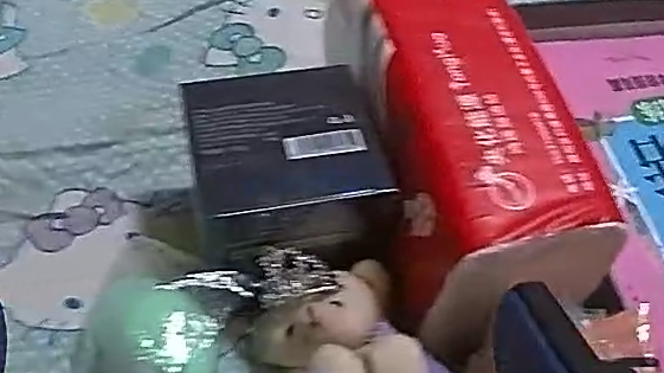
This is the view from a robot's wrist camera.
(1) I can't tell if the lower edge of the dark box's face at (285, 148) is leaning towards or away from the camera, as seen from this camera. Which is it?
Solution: Towards.
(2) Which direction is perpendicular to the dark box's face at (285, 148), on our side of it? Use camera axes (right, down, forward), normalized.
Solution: [0.08, -0.61, -0.78]
